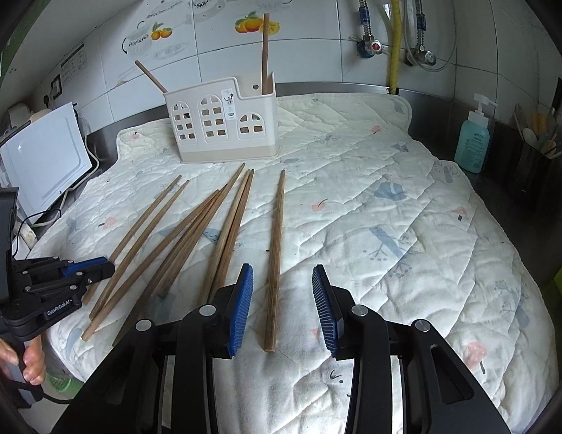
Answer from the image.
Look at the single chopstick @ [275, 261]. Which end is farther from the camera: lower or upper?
upper
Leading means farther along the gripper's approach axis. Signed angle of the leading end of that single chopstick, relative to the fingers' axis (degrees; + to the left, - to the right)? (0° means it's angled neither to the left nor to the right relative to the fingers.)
-3
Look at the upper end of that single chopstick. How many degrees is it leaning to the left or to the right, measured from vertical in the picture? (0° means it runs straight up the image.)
4 deg right
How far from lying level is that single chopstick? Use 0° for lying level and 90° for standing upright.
0 deg
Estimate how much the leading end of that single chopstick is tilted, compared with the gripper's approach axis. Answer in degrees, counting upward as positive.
24
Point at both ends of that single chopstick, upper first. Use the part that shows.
[282, 169] and [268, 351]
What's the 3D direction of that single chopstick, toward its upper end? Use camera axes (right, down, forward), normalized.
[0.04, -0.64, 0.77]
